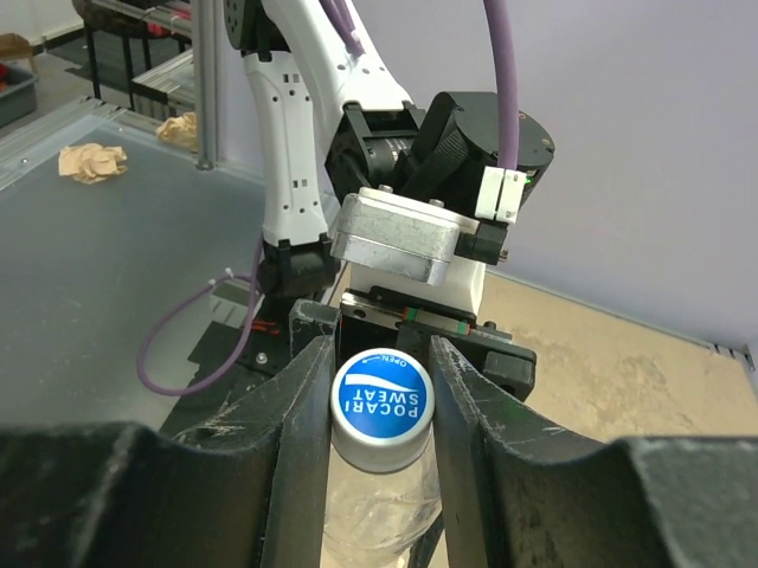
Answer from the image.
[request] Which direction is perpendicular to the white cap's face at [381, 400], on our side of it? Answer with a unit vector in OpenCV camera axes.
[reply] [0.04, -0.65, -0.76]
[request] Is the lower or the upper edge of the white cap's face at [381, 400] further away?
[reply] The upper edge
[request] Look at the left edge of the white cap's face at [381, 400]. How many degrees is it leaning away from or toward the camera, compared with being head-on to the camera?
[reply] 3 deg toward the camera
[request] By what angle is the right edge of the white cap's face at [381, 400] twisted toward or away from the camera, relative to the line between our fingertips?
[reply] 3 deg away from the camera
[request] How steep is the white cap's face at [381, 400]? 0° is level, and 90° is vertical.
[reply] 11 deg
